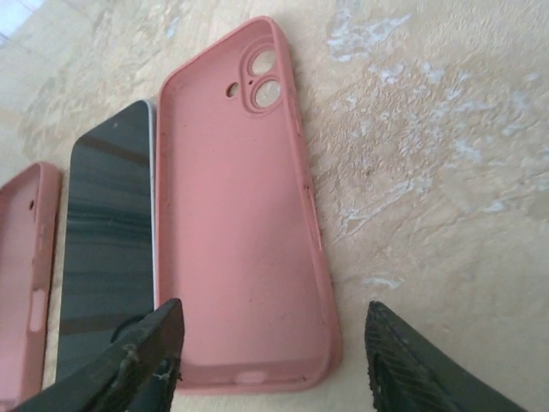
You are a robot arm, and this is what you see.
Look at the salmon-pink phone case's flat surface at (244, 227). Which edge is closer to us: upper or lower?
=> the lower edge
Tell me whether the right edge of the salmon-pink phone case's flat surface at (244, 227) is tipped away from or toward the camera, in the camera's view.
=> toward the camera
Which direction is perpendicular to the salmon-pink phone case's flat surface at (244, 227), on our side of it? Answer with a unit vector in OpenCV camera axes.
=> (-0.49, -0.26, -0.83)
